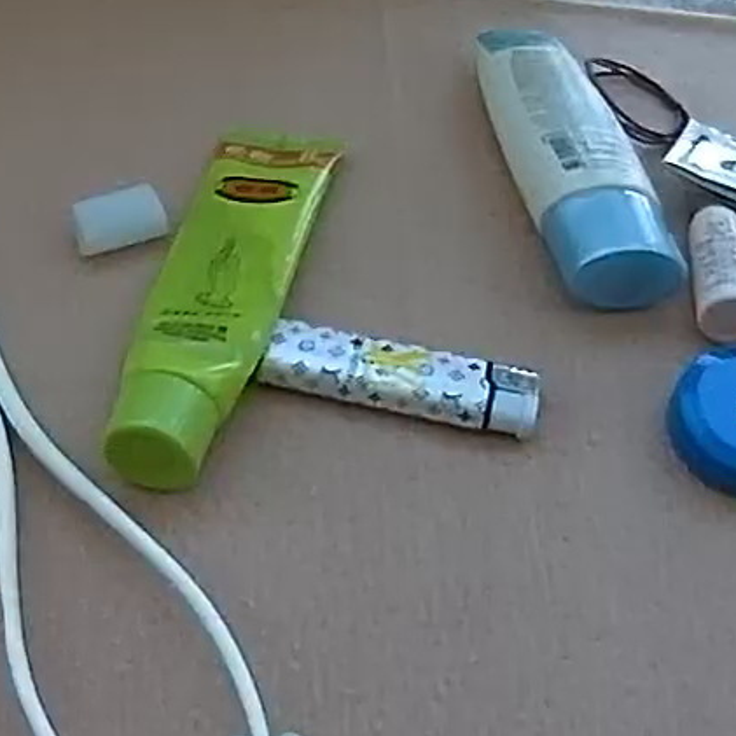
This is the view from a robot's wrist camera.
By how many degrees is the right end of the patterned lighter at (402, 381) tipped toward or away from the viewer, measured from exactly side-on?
toward by 2 degrees
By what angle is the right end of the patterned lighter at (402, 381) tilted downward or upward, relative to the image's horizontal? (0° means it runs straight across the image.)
down by 12 degrees
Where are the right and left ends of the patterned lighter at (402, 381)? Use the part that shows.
(542, 410) and (262, 352)
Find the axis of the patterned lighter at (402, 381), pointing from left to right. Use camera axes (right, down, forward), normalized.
x=0.98, y=0.20, z=-0.08
